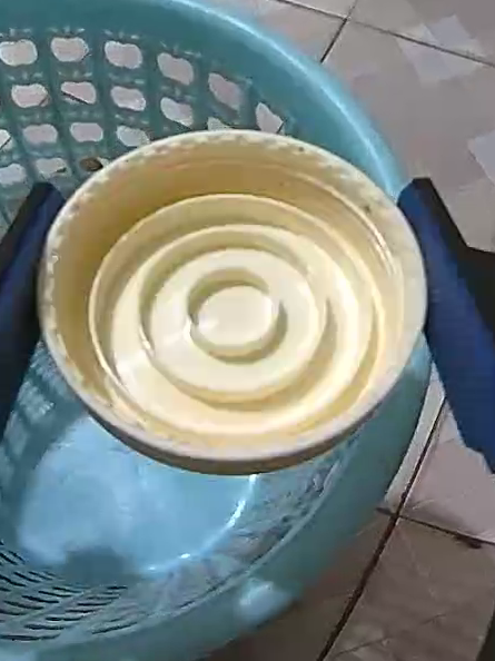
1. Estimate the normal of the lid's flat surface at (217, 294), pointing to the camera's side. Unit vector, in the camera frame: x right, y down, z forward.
[0.01, -0.32, -0.95]
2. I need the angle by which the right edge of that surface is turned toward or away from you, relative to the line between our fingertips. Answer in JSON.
{"direction": "toward", "degrees": 1}
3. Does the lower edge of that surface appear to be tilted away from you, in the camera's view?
no
